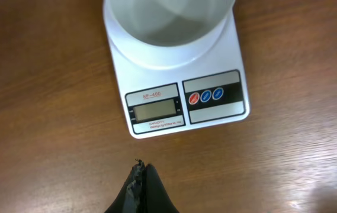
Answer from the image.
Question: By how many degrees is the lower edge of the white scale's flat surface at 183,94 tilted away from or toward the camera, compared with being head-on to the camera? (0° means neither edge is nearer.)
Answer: 5 deg away.

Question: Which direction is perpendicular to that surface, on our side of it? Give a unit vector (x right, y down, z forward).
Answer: [-0.01, 0.14, -0.99]

